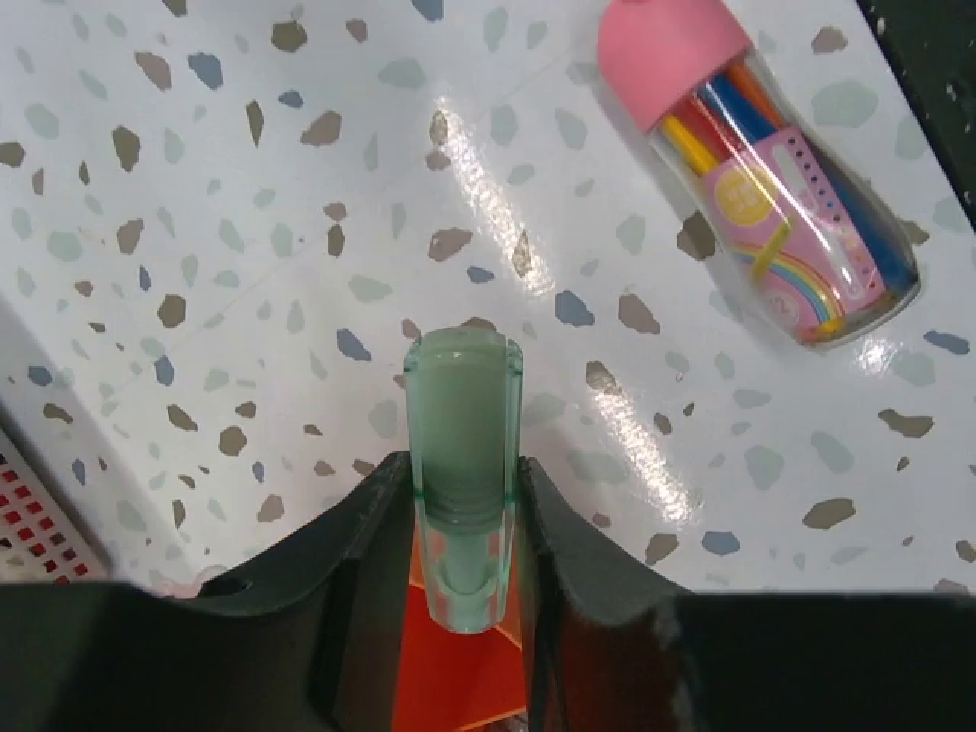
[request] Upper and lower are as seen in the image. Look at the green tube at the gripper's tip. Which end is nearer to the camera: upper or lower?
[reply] upper
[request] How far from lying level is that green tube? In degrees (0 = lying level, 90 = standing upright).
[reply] 8°
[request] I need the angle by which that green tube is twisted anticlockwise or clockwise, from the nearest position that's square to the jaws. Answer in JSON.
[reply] {"direction": "none", "degrees": 0}
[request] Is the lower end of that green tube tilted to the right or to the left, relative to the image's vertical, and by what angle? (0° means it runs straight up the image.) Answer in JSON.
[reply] {"direction": "right", "degrees": 1}
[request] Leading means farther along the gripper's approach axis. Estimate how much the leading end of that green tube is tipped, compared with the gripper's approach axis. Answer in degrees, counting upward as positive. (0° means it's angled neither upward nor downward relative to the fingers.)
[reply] 65
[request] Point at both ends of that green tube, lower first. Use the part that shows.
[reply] x=464, y=633 and x=460, y=328
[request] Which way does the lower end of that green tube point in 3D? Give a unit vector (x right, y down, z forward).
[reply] (-0.01, 0.92, 0.38)
